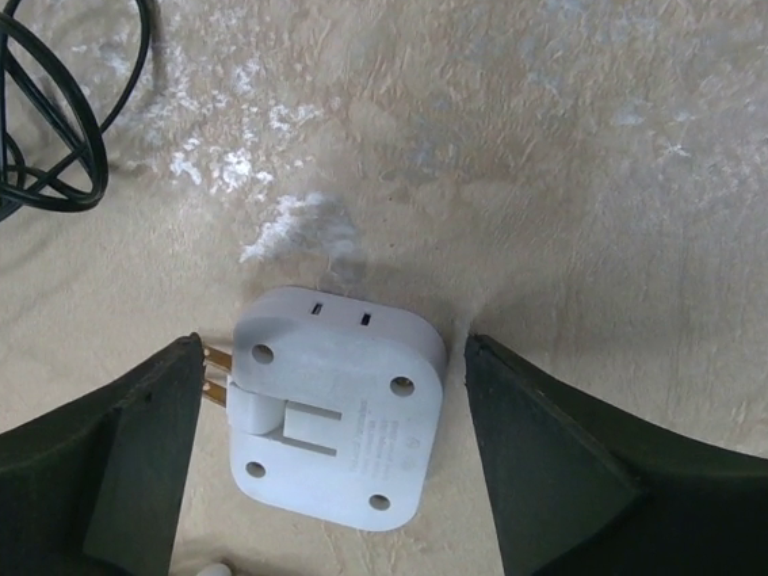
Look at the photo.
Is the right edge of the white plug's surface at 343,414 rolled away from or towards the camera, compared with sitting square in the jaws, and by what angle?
Towards the camera by 14°.
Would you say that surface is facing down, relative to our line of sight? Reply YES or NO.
YES
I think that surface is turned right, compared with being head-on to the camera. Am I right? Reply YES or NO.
NO
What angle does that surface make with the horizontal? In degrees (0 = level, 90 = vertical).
2°.
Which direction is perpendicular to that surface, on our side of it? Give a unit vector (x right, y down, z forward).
x=-0.18, y=0.39, z=-0.90
